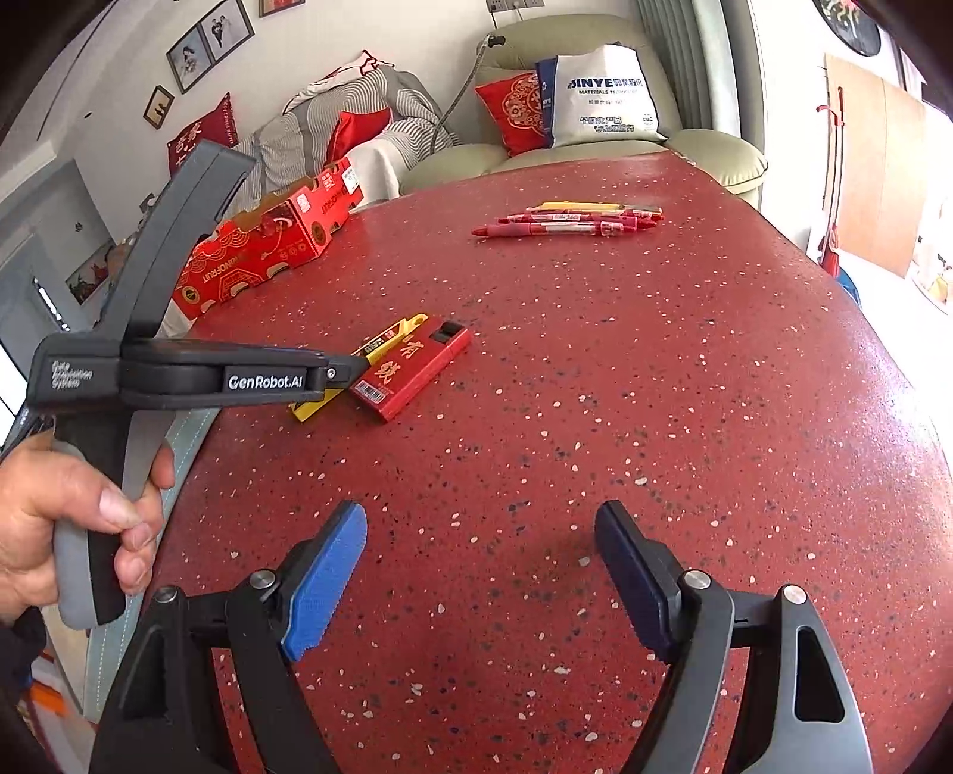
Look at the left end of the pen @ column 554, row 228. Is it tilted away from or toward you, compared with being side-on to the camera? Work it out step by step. Ends: left column 472, row 232; right column 636, row 230
Axis, right to left (right, down, forward): (-0.90, -0.10, 0.42)
Result: Away
